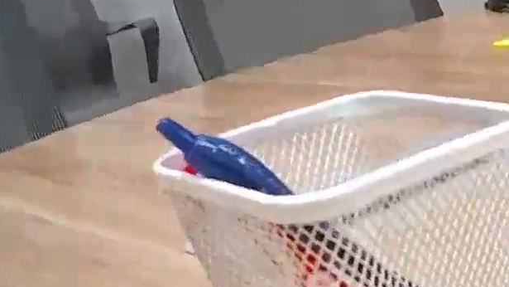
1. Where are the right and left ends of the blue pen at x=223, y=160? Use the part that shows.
x=290, y=193 and x=155, y=127
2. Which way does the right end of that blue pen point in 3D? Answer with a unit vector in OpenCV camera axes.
[0.88, 0.45, -0.13]
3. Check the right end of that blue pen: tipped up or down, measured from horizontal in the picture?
down
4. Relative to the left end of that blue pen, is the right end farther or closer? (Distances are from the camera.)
closer
